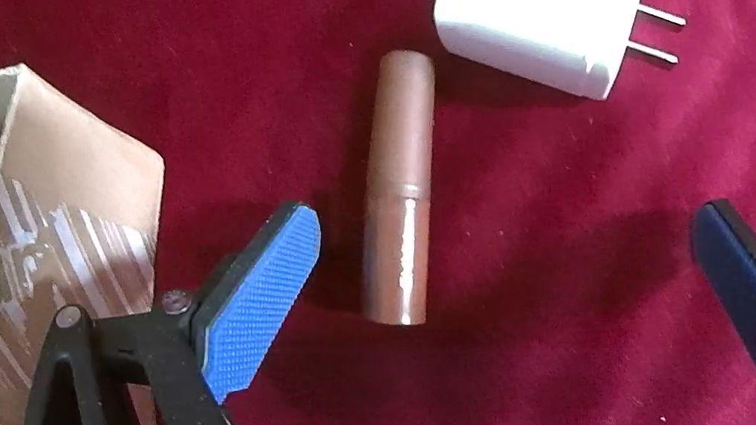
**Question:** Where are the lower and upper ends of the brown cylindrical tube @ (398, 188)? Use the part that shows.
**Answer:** (392, 324) and (411, 51)

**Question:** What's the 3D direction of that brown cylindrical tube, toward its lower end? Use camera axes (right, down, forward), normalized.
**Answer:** x=-0.09, y=0.99, z=-0.07

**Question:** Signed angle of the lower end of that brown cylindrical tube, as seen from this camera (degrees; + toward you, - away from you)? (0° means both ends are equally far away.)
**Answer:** 8

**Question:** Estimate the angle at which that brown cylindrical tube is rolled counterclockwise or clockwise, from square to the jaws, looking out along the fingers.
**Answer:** 2° clockwise

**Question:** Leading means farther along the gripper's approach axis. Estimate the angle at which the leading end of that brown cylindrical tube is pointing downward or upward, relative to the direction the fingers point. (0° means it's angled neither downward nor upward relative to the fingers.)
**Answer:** 53° upward

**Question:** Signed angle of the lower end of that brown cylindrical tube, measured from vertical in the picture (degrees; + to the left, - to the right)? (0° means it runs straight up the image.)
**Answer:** 4

